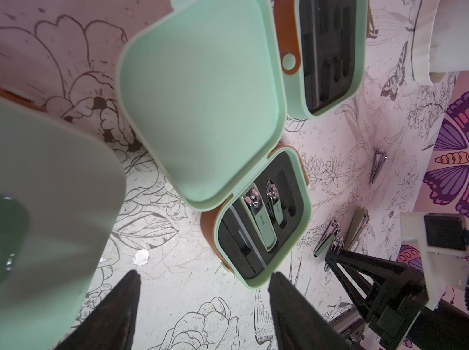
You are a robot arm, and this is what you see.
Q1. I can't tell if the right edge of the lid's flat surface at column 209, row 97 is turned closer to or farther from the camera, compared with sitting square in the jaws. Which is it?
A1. farther

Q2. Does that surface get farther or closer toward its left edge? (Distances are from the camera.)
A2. closer

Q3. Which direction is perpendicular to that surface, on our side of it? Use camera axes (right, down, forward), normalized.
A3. (0.67, 0.34, -0.67)

